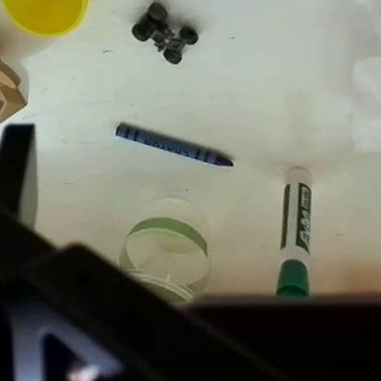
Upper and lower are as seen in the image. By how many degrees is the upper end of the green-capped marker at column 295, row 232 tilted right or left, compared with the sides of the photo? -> right by 4 degrees
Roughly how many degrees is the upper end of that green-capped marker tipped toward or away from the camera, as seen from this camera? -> away by 52 degrees
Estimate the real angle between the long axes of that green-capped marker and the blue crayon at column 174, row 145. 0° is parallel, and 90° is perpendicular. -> 88 degrees
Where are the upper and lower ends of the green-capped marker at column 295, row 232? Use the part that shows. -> column 299, row 168 and column 291, row 299
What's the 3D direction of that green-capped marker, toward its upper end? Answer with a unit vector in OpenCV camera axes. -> (0.18, -0.58, 0.79)
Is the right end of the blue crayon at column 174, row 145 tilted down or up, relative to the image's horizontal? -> down
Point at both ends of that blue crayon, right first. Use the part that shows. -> column 233, row 163 and column 116, row 128
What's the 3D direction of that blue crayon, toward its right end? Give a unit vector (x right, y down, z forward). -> (0.96, 0.28, 0.02)
